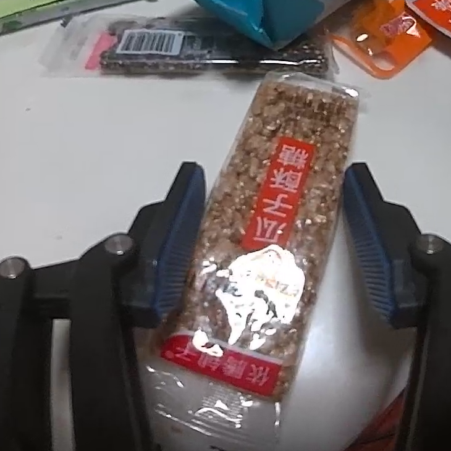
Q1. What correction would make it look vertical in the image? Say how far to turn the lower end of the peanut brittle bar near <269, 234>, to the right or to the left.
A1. turn it right by 15°

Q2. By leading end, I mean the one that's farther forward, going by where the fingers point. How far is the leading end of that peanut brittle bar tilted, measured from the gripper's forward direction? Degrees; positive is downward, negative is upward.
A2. -29

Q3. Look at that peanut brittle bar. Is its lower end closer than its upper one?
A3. yes

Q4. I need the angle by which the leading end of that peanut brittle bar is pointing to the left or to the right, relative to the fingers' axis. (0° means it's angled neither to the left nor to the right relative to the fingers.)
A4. right by 15°

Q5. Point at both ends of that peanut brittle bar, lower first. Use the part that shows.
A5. <226, 388> and <307, 76>

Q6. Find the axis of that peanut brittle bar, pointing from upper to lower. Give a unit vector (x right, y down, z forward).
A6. x=-0.29, y=0.89, z=-0.34

